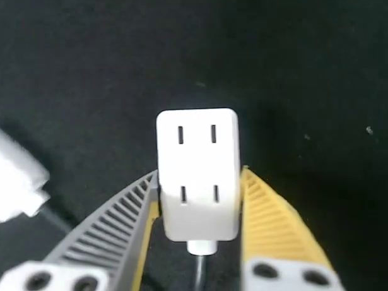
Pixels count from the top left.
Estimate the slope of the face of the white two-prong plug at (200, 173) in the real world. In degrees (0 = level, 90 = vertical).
4 deg
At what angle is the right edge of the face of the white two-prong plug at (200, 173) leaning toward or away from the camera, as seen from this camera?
4 deg toward
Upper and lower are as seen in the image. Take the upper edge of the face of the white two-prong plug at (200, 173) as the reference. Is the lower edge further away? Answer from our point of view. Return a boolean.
True
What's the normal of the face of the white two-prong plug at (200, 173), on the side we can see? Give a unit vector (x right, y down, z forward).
[-0.09, 0.11, -0.99]
